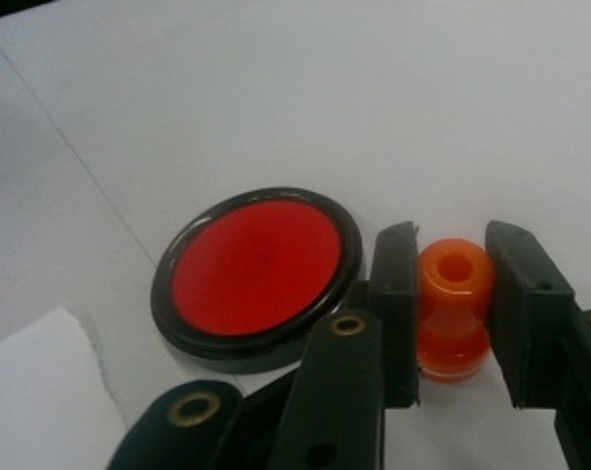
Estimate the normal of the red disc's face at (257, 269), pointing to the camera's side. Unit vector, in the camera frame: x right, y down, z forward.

[-0.28, -0.66, -0.70]

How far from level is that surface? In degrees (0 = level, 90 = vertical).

0 degrees

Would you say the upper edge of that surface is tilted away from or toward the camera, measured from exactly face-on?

Away from the camera

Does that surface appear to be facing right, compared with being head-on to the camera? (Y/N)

N

